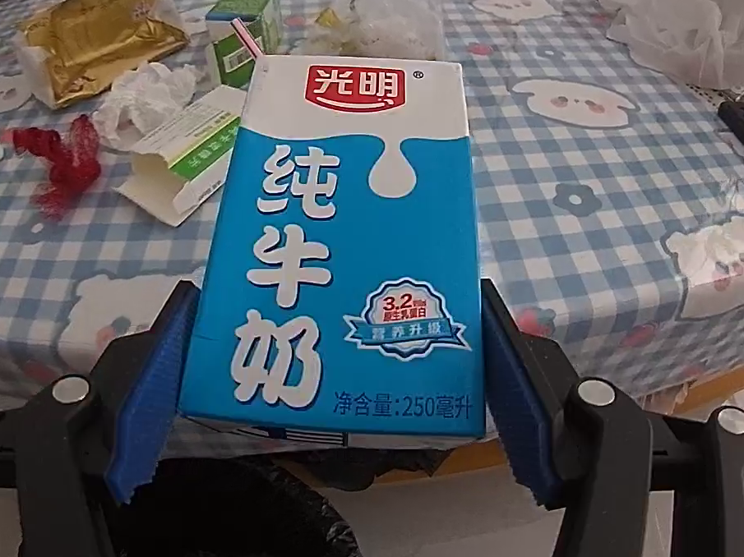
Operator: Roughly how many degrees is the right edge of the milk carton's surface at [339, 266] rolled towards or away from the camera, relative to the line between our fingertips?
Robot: Towards the camera by 2 degrees.
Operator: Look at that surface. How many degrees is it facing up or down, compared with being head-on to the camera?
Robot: Up by 26 degrees.
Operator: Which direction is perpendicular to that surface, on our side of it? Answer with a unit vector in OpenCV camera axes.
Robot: x=0.02, y=-0.41, z=-0.91
